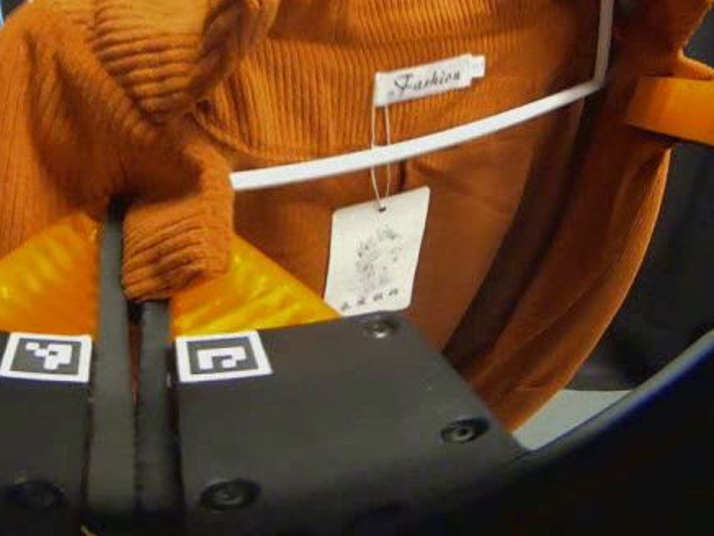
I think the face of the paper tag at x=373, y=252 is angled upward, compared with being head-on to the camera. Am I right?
No.
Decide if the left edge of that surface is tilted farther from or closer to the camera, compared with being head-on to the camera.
Closer.
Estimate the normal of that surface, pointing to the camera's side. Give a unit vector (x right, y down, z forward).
(0.49, 0.49, -0.72)
